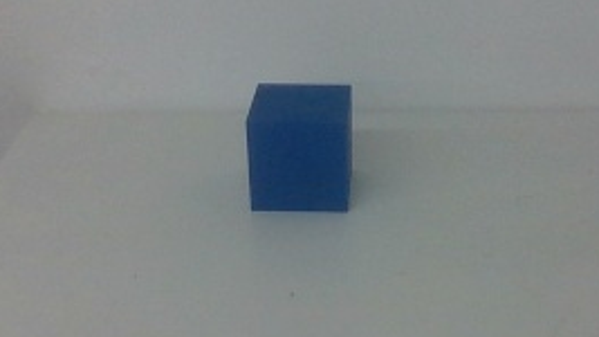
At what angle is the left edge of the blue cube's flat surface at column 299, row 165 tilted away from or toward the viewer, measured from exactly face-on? Away by 7°.
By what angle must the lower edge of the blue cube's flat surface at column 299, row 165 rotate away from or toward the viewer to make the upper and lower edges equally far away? Turn it toward the viewer by 32°.
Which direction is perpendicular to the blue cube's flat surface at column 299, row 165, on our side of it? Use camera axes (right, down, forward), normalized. [-0.10, 0.53, -0.84]
